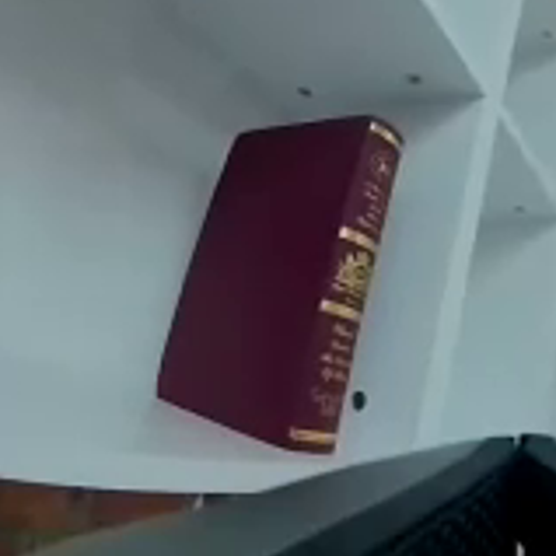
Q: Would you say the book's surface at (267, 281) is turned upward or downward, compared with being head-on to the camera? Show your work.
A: Normal (right, down, forward): [-0.73, -0.28, -0.63]
Result: Upward
